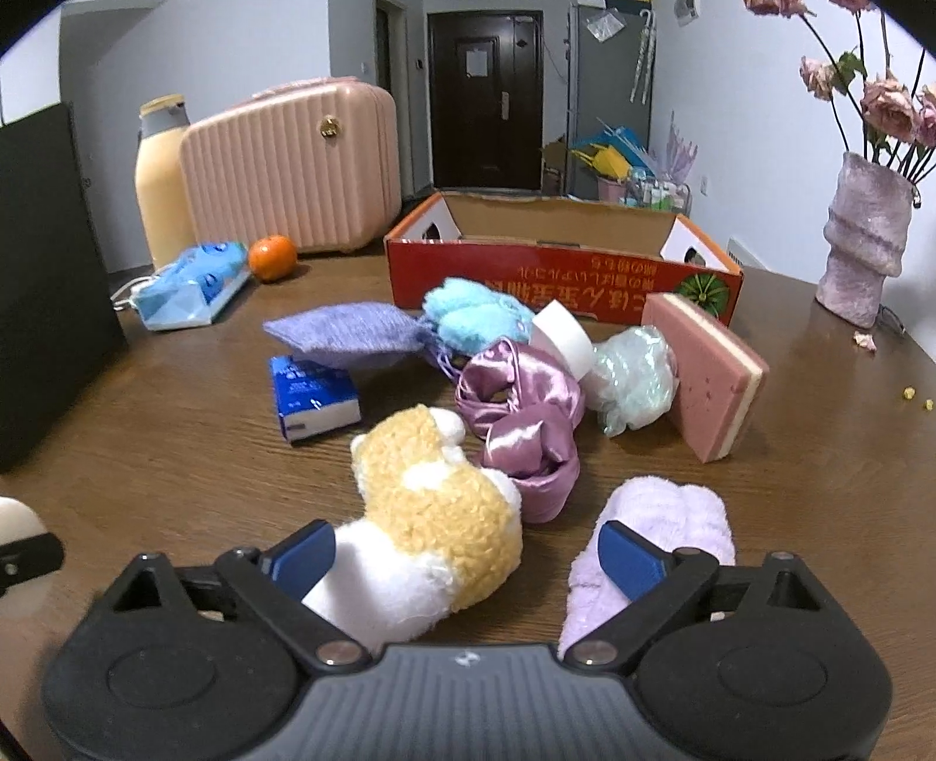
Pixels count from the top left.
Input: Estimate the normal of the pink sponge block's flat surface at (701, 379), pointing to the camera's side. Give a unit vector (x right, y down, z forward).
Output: x=-0.96, y=0.16, z=-0.22
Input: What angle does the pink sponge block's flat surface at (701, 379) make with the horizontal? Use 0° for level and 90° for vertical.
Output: 89°
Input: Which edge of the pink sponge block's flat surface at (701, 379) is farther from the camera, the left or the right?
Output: left
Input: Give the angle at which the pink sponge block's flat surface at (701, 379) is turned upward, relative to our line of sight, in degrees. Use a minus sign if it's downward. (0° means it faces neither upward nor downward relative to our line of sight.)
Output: -11
